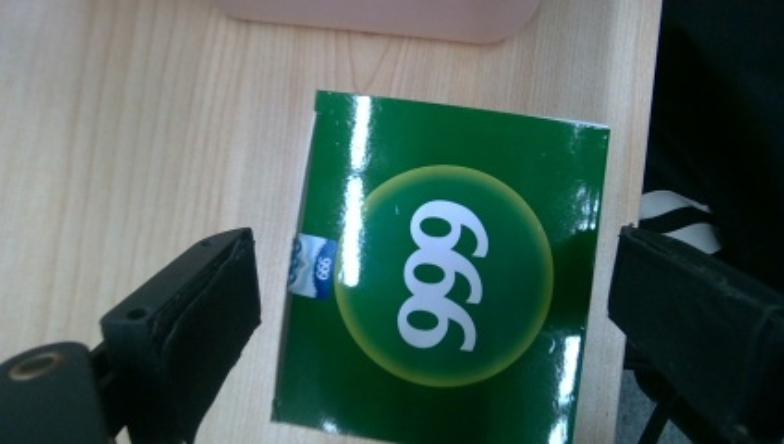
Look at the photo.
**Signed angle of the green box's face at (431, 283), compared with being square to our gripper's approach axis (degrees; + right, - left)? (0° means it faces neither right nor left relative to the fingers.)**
-3

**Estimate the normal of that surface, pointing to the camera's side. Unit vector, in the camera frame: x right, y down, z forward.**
[-0.05, -0.05, -1.00]

